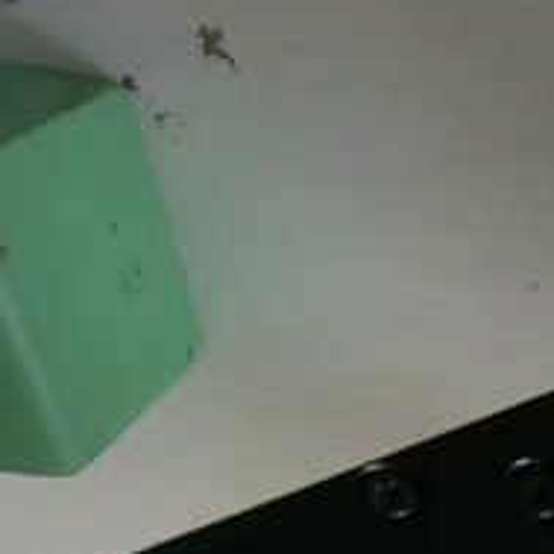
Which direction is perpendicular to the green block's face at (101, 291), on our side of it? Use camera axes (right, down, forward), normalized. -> (0.92, 0.06, -0.39)
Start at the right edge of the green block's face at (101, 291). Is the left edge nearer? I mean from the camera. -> yes
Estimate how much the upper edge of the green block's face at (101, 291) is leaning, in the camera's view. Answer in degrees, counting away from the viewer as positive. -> -5
